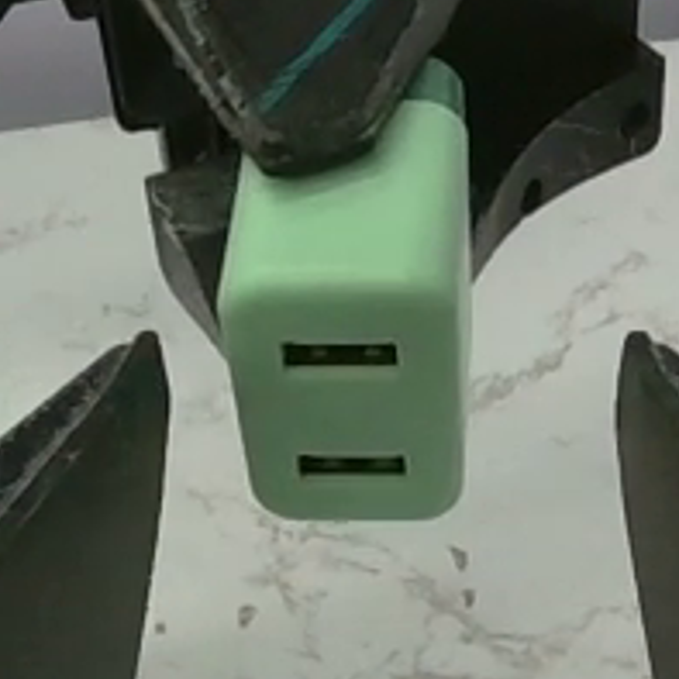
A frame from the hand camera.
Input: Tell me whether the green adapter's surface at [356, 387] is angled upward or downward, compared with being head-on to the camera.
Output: down
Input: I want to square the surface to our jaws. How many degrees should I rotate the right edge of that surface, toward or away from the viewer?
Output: turn it away from the viewer by 4°
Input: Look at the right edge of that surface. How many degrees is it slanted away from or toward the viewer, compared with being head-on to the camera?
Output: toward by 7°
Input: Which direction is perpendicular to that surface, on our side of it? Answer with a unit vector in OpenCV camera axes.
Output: x=-0.09, y=0.68, z=-0.73
